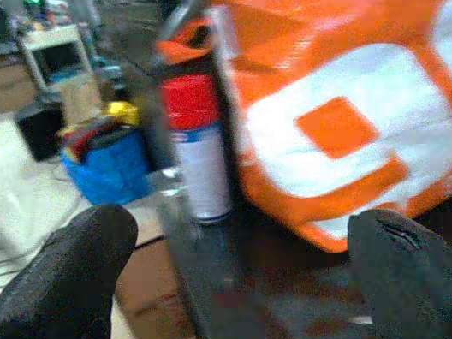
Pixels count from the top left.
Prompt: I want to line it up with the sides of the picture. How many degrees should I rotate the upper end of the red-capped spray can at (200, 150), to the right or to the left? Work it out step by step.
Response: Ends: upper (186, 75); lower (213, 222)
Result: turn it to the right by 10 degrees

